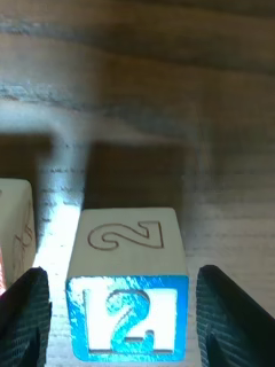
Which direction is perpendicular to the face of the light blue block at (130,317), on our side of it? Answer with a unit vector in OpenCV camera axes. x=0.01, y=0.38, z=-0.92
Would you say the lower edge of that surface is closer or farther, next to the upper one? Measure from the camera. Farther
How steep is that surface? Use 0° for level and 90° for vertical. 5°
